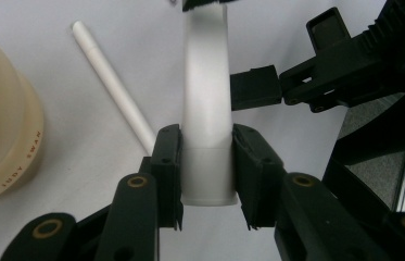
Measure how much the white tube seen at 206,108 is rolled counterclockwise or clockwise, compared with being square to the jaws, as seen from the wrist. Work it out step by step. Ends: upper 206,5; lower 206,205
Axis, lower to upper (right, down, forward): x=0.00, y=-0.99, z=0.16
Fingers: x=-0.08, y=-0.30, z=0.95
Result: 1 deg clockwise
